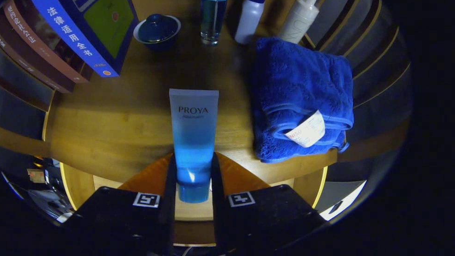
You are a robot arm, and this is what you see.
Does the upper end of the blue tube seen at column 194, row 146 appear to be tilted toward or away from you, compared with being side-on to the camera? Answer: toward
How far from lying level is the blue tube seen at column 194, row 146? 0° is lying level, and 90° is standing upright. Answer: 27 degrees
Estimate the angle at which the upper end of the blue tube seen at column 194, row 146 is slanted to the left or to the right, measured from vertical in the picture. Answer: right by 1 degree
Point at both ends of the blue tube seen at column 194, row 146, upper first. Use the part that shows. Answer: column 195, row 88 and column 193, row 202
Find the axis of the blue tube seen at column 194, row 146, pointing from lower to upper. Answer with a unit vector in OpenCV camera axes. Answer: (0.06, -0.94, -0.33)
